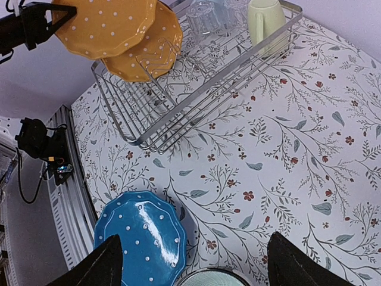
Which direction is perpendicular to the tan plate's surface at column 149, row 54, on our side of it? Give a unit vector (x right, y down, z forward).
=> x=0.32, y=0.49, z=-0.81
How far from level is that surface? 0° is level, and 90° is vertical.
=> 68 degrees
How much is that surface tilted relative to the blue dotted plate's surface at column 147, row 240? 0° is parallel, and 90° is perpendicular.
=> 67 degrees
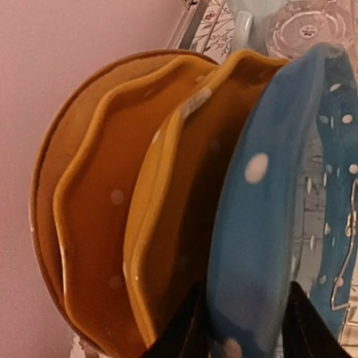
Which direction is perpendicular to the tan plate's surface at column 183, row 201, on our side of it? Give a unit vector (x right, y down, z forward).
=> x=0.71, y=0.07, z=-0.70
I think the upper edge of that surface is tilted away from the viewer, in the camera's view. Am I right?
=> no
